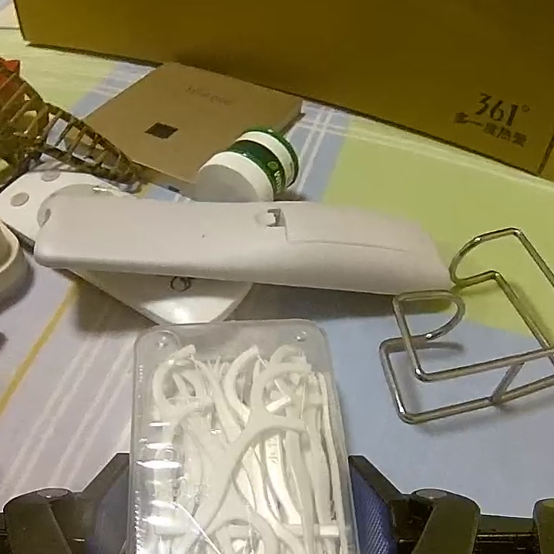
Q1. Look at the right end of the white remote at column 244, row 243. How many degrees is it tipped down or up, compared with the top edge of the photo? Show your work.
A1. Ends: right column 452, row 264; left column 35, row 230
Result: 5° down.

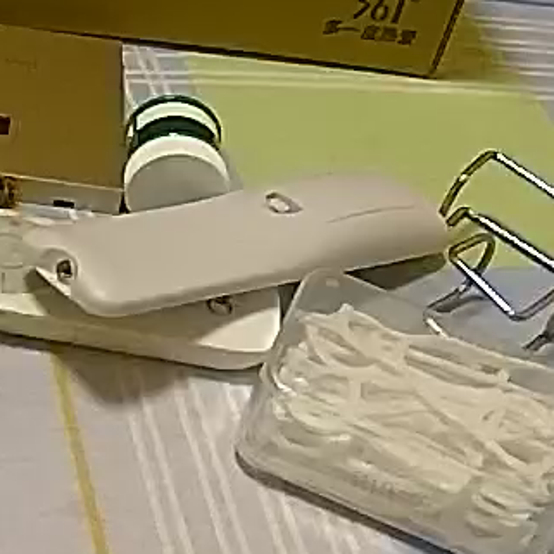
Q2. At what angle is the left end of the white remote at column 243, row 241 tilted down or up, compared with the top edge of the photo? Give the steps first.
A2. Ends: left column 39, row 282; right column 447, row 202
Result: 11° down.

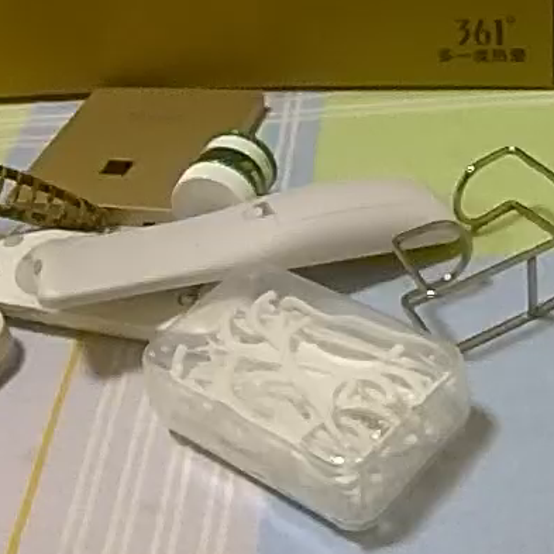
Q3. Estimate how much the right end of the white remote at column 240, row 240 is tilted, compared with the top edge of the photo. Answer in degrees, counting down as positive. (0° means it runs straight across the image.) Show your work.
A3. Ends: right column 447, row 199; left column 34, row 284
Result: -12

